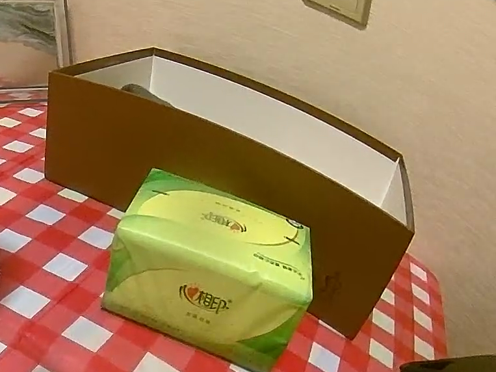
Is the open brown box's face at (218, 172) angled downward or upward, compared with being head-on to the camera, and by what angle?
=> downward by 19 degrees
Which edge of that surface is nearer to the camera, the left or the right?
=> the right edge
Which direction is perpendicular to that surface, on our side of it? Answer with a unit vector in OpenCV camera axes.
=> [-0.28, 0.33, -0.90]
